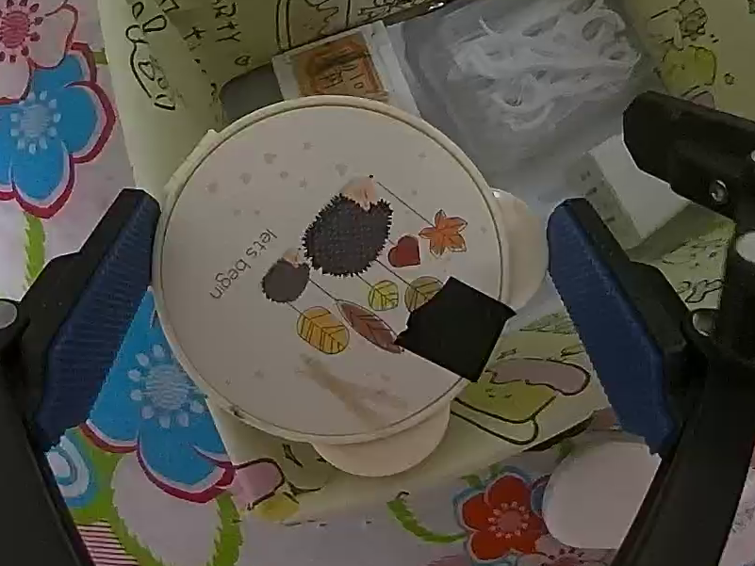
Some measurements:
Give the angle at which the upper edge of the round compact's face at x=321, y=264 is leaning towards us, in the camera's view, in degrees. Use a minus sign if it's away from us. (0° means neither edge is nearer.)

-2

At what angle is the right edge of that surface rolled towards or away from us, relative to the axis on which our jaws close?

1° away from us

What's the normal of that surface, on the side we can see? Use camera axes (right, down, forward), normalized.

x=0.08, y=-0.01, z=-1.00

